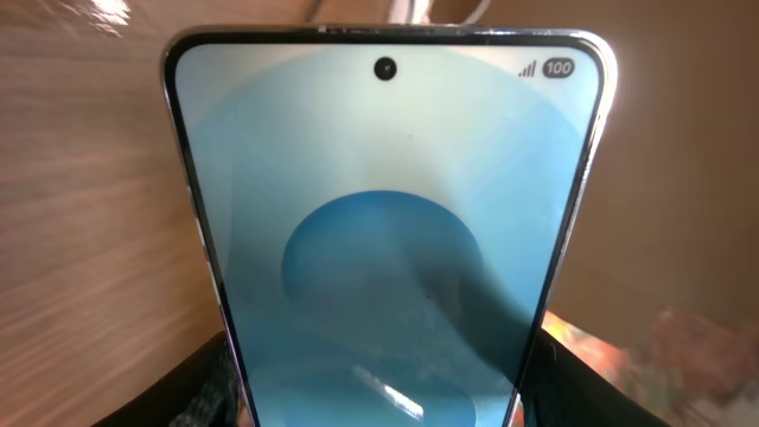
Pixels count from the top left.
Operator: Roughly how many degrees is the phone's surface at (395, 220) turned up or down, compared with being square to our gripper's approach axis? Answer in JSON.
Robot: {"direction": "none", "degrees": 0}
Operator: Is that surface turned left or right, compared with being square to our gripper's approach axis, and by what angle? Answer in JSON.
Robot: {"direction": "left", "degrees": 1}
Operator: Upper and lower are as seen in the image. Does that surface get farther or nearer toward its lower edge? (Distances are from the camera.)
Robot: Farther
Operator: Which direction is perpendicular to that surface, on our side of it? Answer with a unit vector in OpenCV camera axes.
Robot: (-0.02, 0.44, -0.90)
